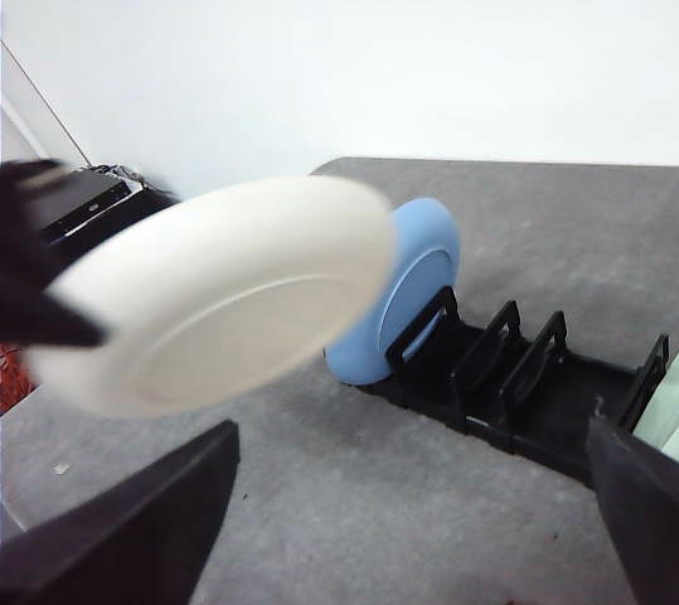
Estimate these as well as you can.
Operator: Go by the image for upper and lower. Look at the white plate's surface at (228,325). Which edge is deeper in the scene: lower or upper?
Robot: Lower
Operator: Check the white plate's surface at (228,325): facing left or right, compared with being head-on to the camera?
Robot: Right
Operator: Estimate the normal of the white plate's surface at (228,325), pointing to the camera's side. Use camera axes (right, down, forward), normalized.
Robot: (0.52, 0.70, -0.49)
